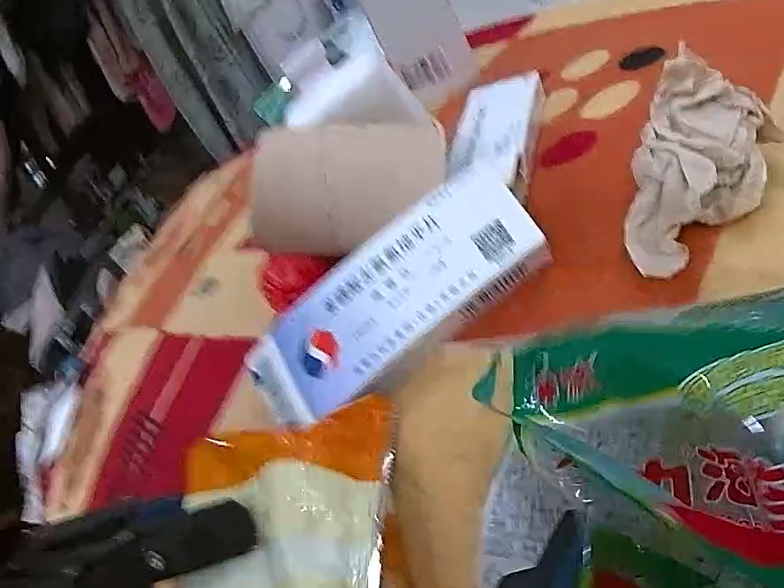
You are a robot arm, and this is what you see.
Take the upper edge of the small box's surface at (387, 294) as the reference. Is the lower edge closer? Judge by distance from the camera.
yep
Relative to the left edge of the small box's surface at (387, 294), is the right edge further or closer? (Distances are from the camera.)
closer
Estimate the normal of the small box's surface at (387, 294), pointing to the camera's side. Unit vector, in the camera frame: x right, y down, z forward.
(-0.40, -0.31, -0.86)
